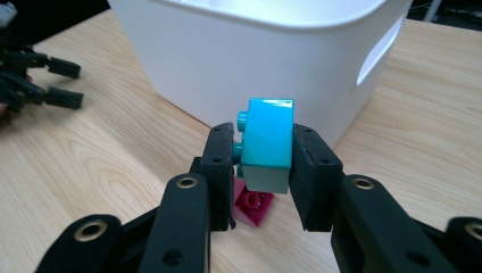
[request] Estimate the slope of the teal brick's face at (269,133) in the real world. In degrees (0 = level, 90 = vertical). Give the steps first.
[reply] Normal (right, down, forward): x=-0.09, y=-0.50, z=-0.86
Up: x=-0.12, y=-0.64, z=-0.76
Result: 10 deg
